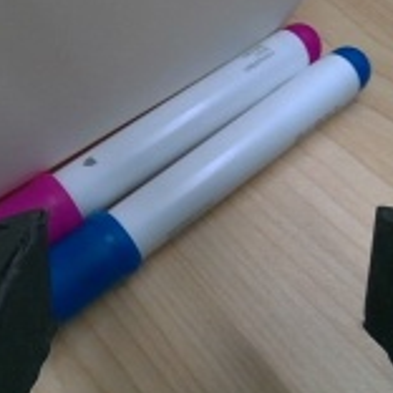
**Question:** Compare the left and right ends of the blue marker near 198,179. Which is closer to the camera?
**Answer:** left

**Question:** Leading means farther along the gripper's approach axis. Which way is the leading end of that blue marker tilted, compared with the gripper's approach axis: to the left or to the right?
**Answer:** right

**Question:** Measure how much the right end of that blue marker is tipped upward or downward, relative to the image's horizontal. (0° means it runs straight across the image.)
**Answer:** up by 36 deg

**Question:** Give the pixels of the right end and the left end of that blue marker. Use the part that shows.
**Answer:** 365,56 and 41,296

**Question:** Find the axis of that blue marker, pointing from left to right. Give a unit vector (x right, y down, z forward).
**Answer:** (0.74, -0.56, 0.37)

